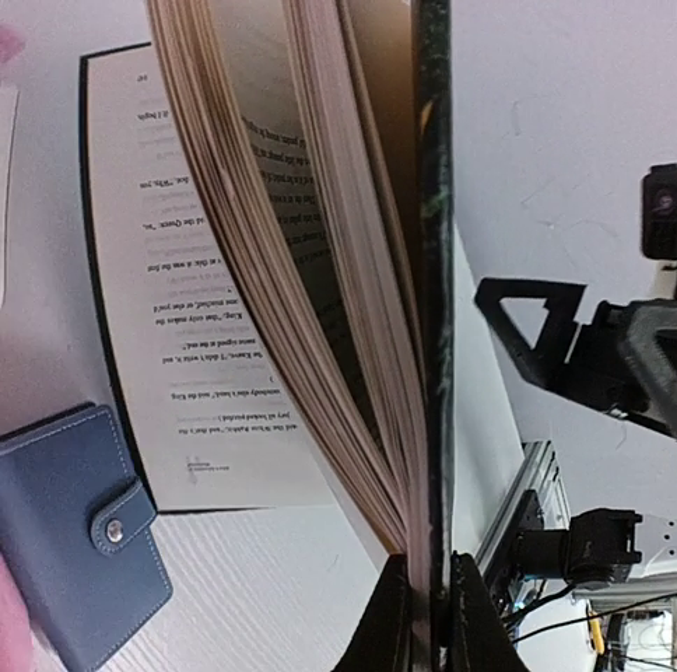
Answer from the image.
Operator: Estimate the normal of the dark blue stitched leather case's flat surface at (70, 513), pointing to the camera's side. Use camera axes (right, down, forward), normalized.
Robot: (0.75, -0.14, -0.65)
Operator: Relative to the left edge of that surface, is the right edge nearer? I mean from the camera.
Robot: no
